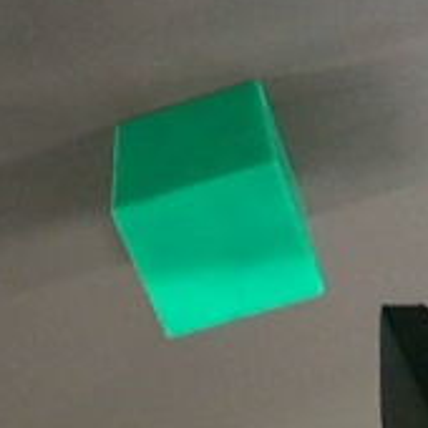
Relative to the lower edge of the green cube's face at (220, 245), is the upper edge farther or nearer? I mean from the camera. nearer
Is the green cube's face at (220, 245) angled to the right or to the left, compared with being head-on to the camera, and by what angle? 2° to the right
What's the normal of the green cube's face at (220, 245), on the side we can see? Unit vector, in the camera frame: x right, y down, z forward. x=0.02, y=0.54, z=-0.84
